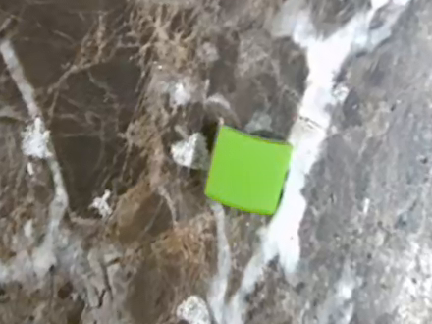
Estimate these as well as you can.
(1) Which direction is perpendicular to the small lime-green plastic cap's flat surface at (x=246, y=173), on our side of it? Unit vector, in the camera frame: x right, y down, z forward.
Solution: x=0.04, y=0.16, z=-0.99
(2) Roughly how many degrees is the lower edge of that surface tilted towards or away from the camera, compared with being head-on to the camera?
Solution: 10 deg away
